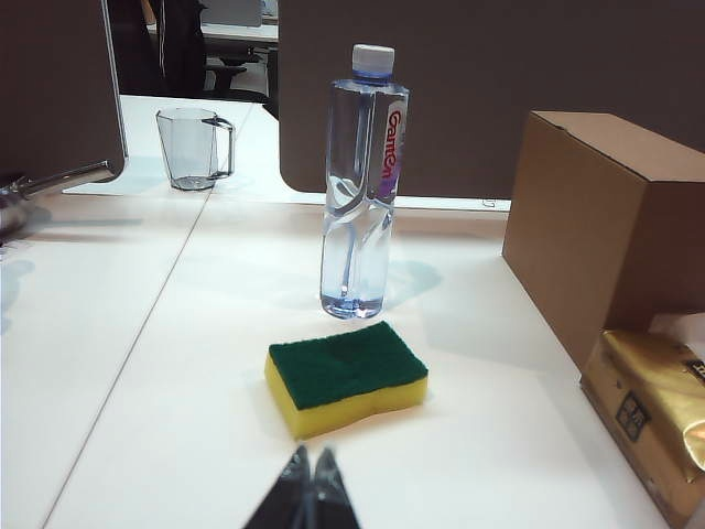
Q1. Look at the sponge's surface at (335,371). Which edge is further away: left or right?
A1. the right edge

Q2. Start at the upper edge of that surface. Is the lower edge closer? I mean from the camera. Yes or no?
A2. yes

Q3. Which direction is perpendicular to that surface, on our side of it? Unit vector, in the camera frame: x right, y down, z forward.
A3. [0.12, -0.86, -0.49]

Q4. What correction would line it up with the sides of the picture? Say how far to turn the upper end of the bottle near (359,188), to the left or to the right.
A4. turn it 3° to the left

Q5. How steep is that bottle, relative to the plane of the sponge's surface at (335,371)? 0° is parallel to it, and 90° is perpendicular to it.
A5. 86°

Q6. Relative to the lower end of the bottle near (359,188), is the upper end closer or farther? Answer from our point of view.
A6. closer

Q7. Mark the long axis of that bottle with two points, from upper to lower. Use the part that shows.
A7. (368,45) and (351,318)

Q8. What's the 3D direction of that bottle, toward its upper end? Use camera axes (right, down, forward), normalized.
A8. [0.05, -0.87, -0.49]

